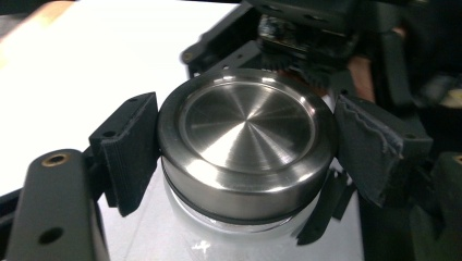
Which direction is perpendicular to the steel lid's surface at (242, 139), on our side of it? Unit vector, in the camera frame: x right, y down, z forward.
[0.02, -0.63, -0.78]
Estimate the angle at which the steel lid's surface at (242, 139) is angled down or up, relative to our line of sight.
37° up
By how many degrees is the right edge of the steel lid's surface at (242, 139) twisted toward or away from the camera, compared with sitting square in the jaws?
1° away
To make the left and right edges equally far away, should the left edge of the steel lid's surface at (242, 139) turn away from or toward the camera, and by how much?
turn it 4° away from the camera
